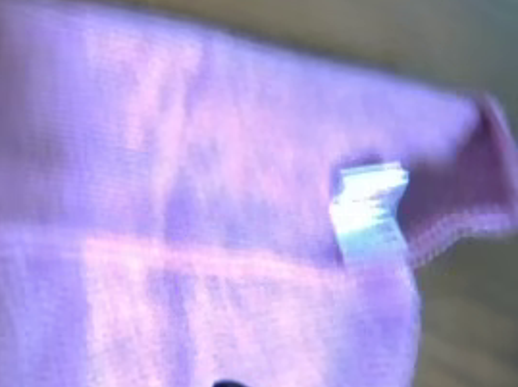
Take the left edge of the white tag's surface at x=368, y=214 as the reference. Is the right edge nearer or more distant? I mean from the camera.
more distant
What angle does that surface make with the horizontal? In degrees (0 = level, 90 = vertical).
2°
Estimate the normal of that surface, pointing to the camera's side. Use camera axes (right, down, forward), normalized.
[0.80, 0.05, -0.59]
